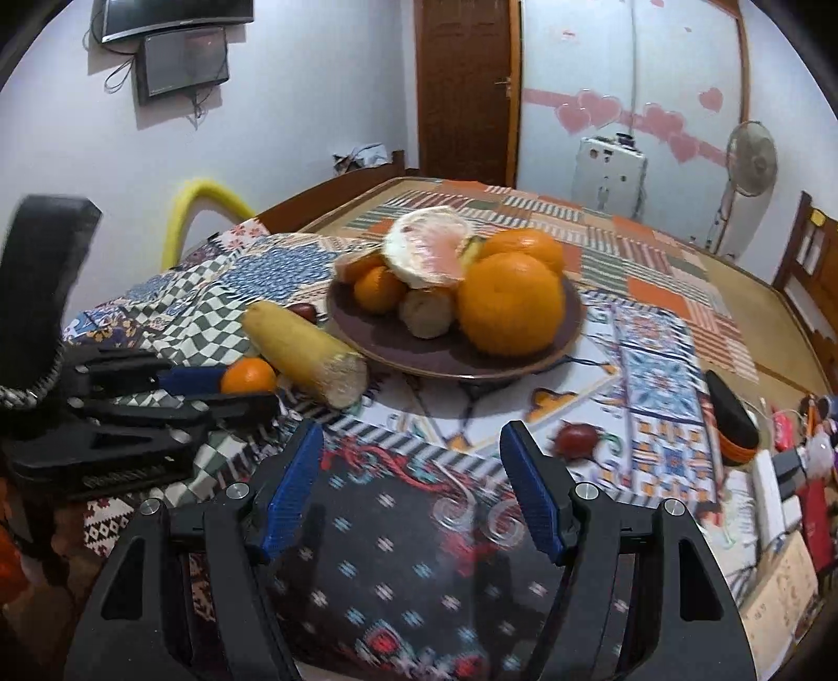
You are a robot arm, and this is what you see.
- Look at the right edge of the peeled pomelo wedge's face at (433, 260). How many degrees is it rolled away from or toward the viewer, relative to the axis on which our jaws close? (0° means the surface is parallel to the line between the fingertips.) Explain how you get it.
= Normal (right, down, forward): (0.33, -0.65, -0.69)
Line between the fingertips: (1.00, 0.00, 0.03)
Result: away by 18°
